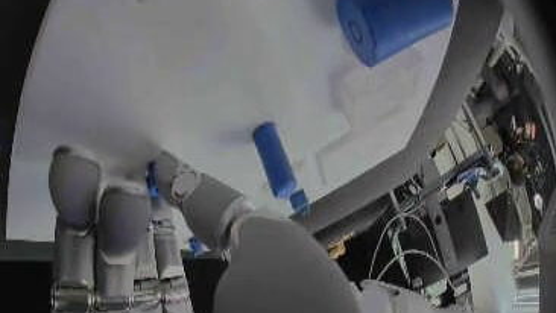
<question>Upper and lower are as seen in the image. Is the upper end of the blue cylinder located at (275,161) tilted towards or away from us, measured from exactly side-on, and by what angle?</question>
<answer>away by 27 degrees</answer>
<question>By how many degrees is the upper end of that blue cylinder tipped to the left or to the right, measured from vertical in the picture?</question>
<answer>left by 21 degrees</answer>
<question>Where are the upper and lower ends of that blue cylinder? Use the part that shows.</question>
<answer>(260,125) and (288,198)</answer>
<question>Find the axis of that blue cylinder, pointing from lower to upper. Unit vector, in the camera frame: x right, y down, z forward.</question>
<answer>x=-0.39, y=-0.80, z=0.46</answer>
